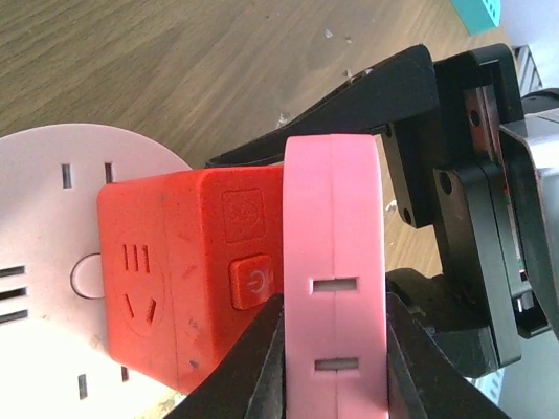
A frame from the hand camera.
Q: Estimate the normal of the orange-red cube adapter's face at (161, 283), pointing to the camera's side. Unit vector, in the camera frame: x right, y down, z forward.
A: [-0.73, 0.10, -0.67]
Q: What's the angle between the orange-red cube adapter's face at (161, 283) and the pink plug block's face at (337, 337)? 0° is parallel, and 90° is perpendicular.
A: 43 degrees
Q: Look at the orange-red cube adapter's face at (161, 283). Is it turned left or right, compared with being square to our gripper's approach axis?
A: Left
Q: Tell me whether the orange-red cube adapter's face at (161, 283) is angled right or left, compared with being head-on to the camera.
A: Left
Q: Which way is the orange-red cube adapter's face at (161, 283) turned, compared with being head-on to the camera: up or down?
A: Down
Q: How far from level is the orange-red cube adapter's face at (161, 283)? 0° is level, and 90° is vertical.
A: 88 degrees
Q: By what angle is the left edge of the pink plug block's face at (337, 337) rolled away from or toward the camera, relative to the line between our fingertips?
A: 3 degrees toward the camera
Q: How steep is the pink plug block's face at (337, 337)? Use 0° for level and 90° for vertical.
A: 45 degrees
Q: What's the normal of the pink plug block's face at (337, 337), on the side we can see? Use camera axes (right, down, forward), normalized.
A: [-0.08, 0.00, -1.00]
